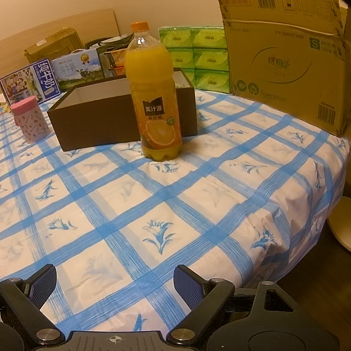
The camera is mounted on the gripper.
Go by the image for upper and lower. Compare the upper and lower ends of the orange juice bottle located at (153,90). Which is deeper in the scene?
the lower end
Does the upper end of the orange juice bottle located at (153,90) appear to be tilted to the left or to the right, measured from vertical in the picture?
to the left
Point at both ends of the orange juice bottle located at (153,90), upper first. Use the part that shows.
(138,21) and (164,160)
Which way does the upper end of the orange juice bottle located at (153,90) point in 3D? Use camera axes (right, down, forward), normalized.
(-0.07, -0.86, -0.50)
